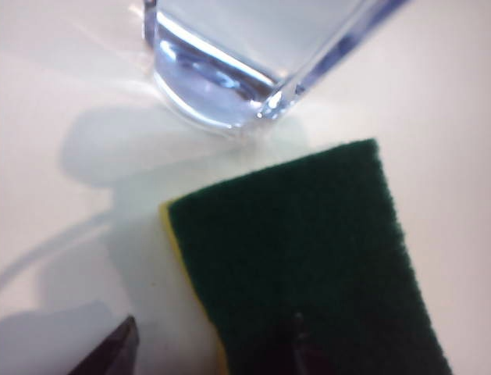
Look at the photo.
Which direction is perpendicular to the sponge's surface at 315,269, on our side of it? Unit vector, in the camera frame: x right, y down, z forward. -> [0.30, -0.14, -0.94]
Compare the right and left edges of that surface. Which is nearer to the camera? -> The left edge
